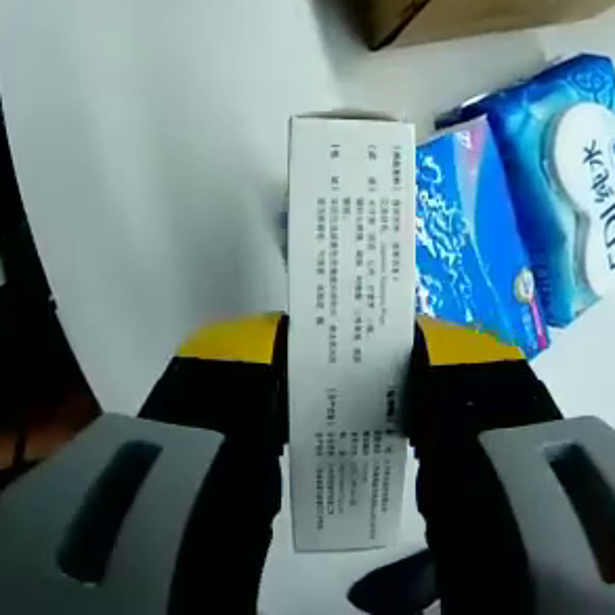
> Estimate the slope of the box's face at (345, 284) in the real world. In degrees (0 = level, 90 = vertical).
9 deg.
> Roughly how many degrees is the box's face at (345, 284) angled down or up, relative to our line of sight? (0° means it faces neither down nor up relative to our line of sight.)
Down by 11 deg.
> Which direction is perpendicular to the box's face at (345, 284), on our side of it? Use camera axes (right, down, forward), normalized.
x=0.00, y=0.25, z=-0.97
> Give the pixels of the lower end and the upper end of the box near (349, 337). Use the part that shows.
(338, 551) and (354, 117)
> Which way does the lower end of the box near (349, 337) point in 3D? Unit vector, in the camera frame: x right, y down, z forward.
x=-0.03, y=0.97, z=0.23
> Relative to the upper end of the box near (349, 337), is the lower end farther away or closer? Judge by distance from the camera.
Farther away.
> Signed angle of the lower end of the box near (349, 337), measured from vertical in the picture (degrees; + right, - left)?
-2
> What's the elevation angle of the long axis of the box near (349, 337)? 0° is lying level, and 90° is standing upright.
3 deg.
